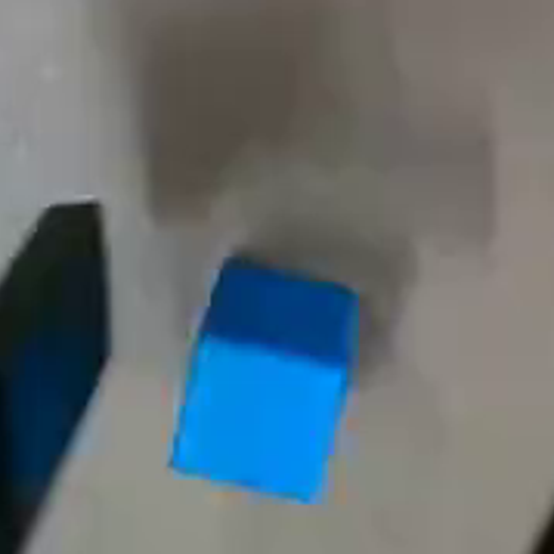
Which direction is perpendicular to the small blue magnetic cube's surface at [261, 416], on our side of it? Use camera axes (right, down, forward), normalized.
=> (-0.08, 0.42, -0.91)
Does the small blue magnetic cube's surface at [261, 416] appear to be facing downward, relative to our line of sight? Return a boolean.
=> true
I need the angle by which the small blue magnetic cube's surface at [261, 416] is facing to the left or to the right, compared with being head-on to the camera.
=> left by 6°
